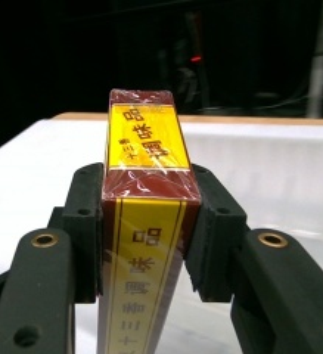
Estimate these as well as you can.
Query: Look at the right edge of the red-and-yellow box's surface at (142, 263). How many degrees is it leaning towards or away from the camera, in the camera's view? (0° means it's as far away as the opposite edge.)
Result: 5° away from the camera.
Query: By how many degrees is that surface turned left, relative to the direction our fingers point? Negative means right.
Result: 1
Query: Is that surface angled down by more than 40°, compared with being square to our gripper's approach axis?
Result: No.
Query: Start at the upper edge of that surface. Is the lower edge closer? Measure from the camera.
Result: No.
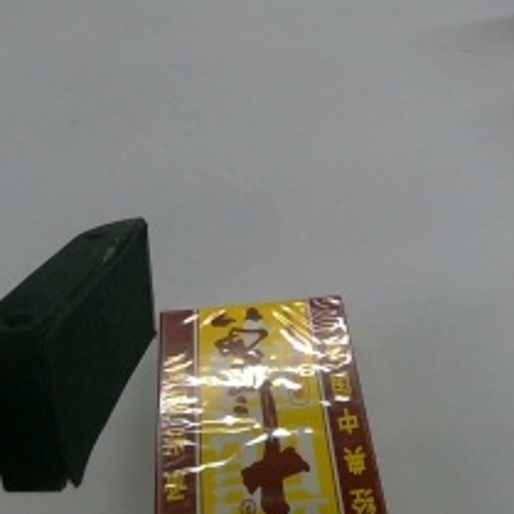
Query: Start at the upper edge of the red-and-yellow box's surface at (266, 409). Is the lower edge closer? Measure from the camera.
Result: Yes.
